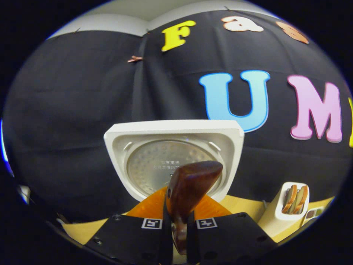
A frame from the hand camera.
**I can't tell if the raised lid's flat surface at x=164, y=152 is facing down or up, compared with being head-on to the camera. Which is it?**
Down.

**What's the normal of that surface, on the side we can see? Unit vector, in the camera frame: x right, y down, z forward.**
(-0.06, 0.38, -0.92)

